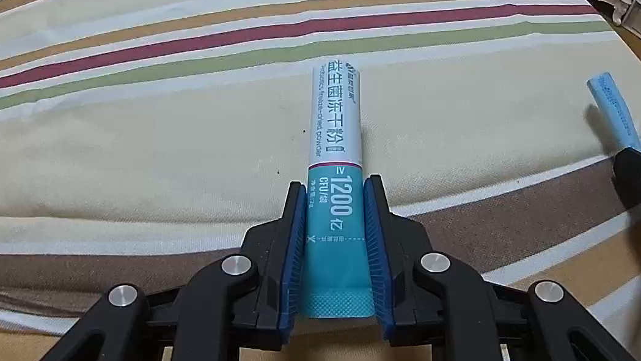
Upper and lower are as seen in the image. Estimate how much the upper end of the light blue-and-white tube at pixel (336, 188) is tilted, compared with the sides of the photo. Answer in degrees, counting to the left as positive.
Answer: 0
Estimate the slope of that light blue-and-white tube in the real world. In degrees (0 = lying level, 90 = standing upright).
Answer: 1°
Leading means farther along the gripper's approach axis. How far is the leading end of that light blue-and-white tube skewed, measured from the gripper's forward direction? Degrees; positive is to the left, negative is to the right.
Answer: -1
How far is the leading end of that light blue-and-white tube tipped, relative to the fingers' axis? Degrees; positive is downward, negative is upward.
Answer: -35
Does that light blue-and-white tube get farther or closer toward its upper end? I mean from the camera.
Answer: farther
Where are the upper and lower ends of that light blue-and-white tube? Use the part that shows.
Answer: (336, 59) and (335, 317)
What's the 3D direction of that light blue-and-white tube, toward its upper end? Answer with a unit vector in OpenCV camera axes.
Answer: x=0.02, y=-0.89, z=0.46
